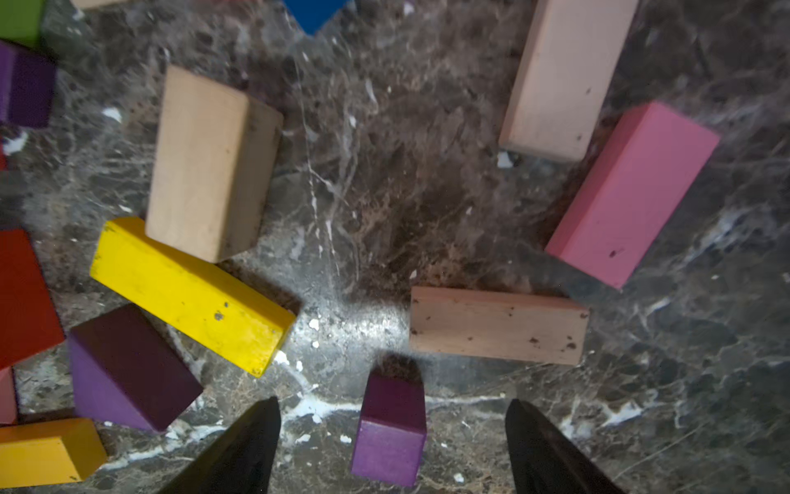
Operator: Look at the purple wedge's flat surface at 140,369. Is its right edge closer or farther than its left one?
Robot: Farther
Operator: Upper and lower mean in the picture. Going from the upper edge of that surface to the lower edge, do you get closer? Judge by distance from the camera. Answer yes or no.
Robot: Yes
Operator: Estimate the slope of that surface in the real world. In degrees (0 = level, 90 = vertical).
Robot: 82 degrees
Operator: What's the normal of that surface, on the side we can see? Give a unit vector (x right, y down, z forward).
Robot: [0.81, -0.50, -0.29]
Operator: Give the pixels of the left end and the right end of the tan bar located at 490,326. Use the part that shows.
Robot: 408,317 and 591,337
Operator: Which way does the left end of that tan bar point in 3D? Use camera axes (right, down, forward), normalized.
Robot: [-1.00, -0.09, 0.03]
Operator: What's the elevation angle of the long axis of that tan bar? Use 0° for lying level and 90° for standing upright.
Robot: 1 degree
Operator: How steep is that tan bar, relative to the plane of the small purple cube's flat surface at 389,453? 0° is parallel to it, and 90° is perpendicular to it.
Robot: 0 degrees
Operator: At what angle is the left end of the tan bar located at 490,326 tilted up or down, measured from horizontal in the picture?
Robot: 6 degrees up
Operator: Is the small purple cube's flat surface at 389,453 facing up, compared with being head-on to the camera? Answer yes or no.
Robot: No
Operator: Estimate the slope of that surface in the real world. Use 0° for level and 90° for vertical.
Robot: 2 degrees
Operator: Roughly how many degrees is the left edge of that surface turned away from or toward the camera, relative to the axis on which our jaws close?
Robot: 3 degrees away
